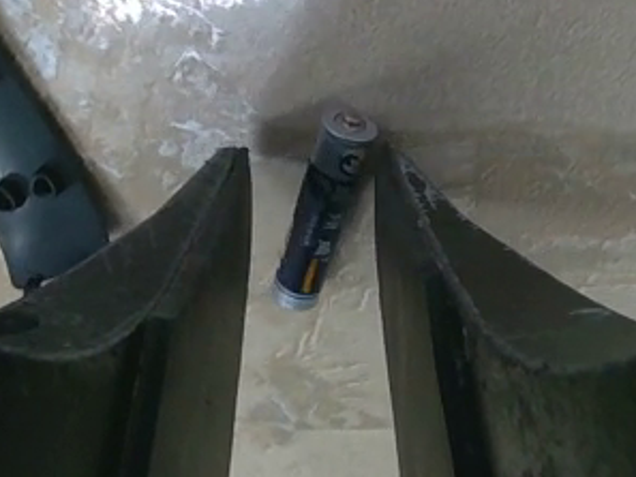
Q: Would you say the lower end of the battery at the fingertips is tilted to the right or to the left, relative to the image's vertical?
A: left
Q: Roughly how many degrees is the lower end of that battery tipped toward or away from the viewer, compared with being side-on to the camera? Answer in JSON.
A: {"direction": "away", "degrees": 36}
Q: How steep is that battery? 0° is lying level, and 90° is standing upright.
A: 4 deg
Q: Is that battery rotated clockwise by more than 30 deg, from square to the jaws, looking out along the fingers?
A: no
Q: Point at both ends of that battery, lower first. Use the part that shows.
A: (x=288, y=308) and (x=357, y=112)
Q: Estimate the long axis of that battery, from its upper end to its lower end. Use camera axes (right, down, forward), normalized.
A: (-0.27, 0.75, 0.61)
